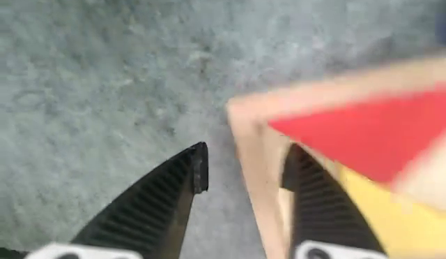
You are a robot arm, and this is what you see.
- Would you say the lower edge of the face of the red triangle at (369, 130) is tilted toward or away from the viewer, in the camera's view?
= away
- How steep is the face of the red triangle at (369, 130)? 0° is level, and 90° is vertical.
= 1°
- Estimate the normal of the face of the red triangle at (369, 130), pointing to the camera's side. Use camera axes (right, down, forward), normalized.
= [-0.01, 0.55, -0.83]
